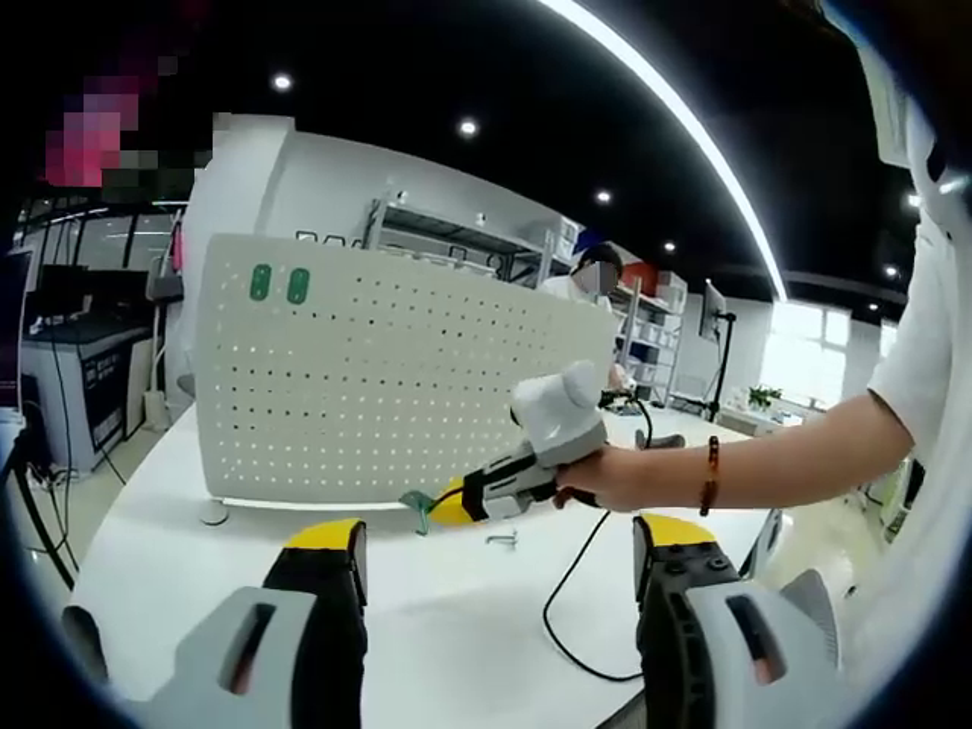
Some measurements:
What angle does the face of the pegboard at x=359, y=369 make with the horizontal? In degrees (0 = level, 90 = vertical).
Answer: 89 degrees
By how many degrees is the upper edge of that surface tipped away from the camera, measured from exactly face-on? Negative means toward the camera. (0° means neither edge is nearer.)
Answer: -12
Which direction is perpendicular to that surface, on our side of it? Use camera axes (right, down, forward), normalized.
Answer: x=0.48, y=0.20, z=-0.86
